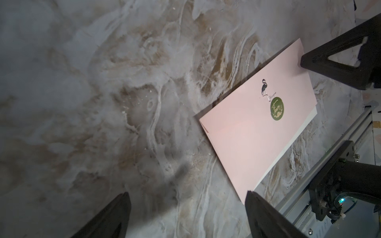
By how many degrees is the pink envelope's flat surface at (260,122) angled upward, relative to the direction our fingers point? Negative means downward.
26

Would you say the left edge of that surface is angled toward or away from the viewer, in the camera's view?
toward

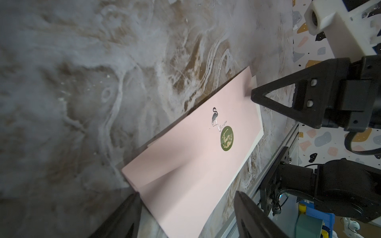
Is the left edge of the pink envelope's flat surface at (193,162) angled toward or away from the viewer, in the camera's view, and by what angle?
46 deg toward

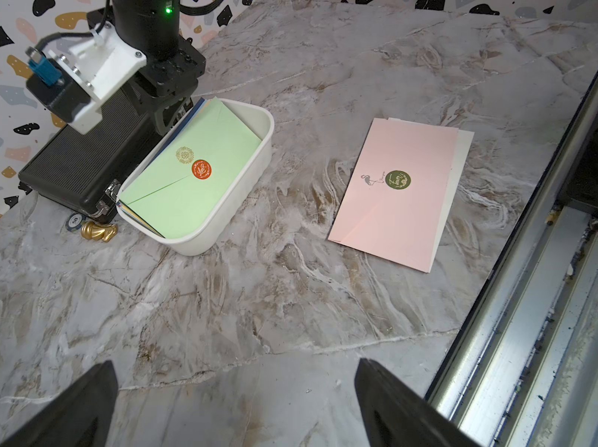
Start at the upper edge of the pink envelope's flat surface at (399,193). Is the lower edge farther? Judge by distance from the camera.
nope

